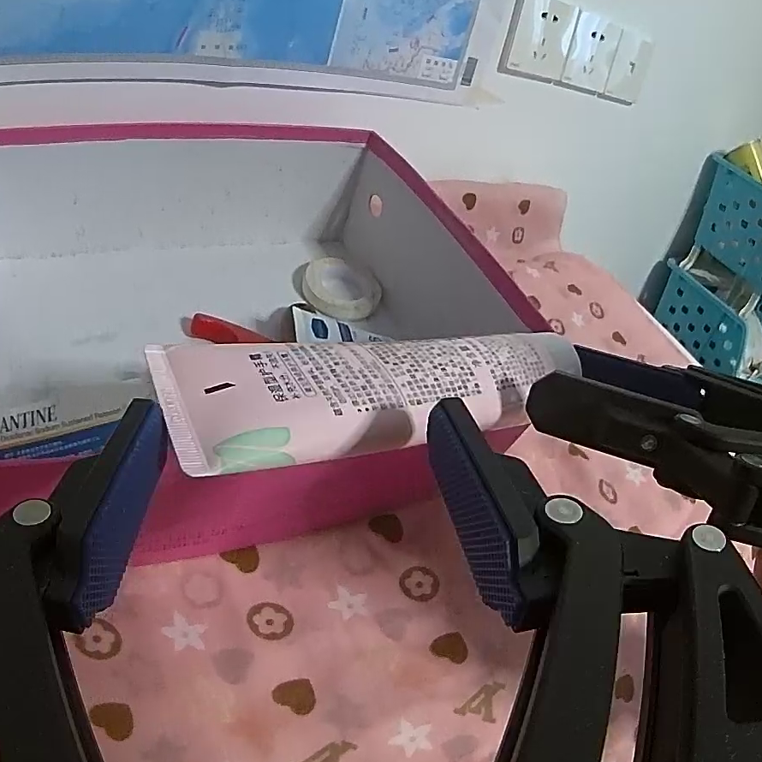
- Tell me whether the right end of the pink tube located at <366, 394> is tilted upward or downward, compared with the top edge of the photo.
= Up.
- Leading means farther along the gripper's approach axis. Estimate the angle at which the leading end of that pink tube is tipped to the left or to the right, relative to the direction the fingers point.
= Right by 68 degrees.
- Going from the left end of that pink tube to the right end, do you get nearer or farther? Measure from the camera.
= Farther.
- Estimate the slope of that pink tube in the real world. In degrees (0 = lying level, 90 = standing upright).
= 2 degrees.
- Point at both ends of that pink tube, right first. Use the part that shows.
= <578, 353> and <151, 419>
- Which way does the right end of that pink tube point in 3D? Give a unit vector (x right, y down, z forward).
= (0.85, -0.12, 0.51)
